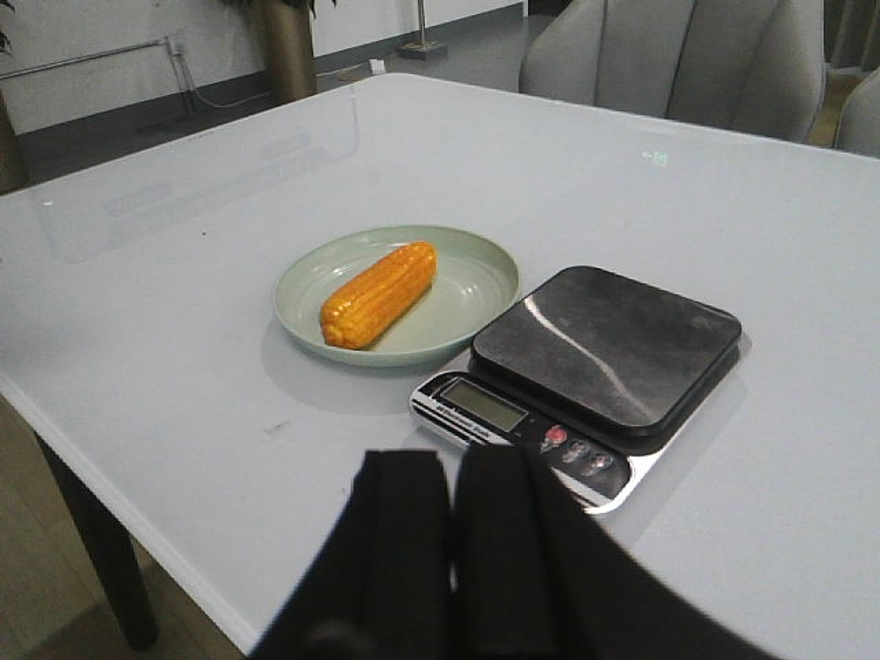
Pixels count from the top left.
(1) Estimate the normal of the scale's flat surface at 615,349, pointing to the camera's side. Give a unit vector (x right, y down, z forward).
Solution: [-0.06, -0.81, -0.58]
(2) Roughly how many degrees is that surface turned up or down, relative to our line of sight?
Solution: 53° up
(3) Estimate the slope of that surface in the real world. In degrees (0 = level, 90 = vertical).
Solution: 1°
